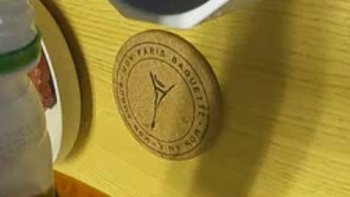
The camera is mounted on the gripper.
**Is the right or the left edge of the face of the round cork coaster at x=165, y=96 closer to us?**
right

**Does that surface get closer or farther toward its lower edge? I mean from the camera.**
farther

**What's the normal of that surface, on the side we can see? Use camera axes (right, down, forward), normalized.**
x=-0.70, y=0.32, z=-0.64

